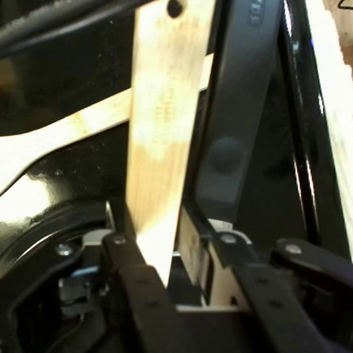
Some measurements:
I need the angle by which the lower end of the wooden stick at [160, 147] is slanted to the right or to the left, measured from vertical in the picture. to the left by 5°
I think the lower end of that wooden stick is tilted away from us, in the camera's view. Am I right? yes
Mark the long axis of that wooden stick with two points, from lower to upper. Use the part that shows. [147, 282] and [173, 0]
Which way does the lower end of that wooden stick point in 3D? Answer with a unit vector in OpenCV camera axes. (-0.10, 0.90, 0.42)
